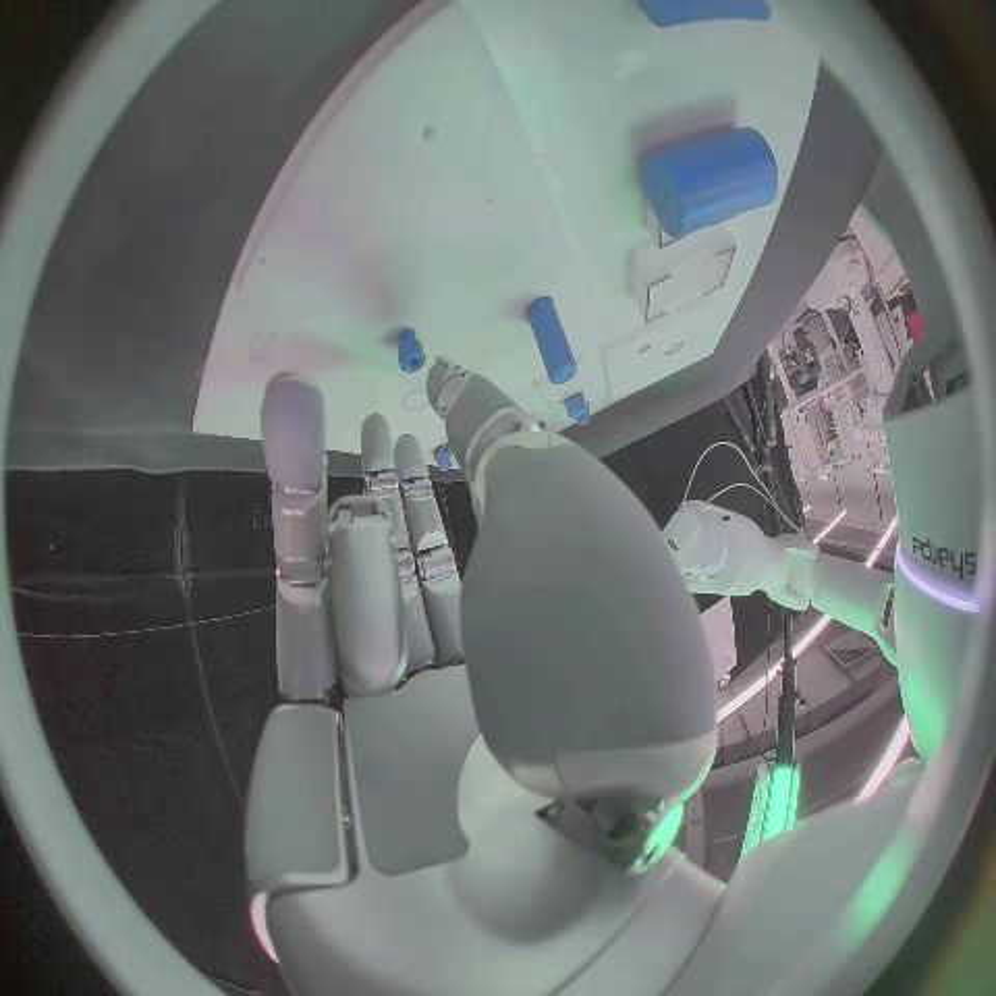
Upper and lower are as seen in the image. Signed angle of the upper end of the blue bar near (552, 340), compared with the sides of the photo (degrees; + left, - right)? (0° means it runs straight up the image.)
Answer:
21
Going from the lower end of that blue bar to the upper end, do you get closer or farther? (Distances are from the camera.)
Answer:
farther
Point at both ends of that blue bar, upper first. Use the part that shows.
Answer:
(535, 300) and (567, 381)
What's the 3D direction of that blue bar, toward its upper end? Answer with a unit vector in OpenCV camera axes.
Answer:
(-0.28, -0.94, 0.21)
